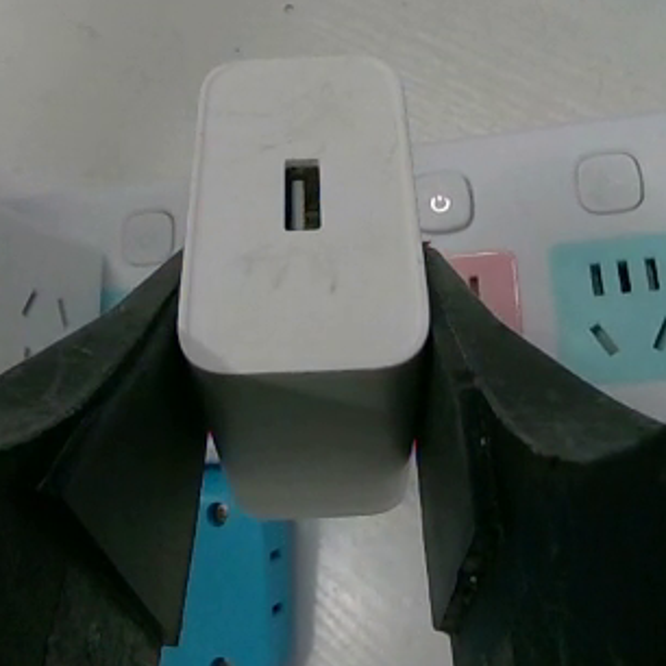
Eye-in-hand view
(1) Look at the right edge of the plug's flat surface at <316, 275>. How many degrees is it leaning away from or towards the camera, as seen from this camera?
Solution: 5 deg towards the camera.
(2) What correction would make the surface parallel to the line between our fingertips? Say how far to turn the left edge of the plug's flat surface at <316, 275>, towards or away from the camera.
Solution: Turn it 2 deg towards the camera.
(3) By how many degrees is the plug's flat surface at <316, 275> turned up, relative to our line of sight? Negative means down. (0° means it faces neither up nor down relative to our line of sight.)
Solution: 30
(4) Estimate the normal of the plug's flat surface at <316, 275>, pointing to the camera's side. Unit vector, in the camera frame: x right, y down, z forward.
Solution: (-0.05, -0.45, -0.89)
